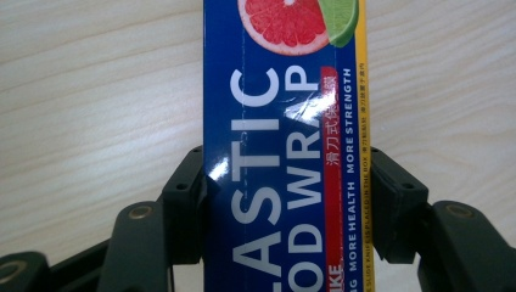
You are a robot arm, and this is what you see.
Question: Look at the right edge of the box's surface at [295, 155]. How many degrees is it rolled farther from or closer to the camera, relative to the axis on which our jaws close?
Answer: 2 degrees farther

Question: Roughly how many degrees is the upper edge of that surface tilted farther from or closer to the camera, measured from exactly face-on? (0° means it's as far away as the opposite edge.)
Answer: 3 degrees farther

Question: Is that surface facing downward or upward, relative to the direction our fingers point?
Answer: Up

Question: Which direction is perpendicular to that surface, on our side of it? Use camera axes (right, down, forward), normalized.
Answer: (0.03, -0.09, -1.00)

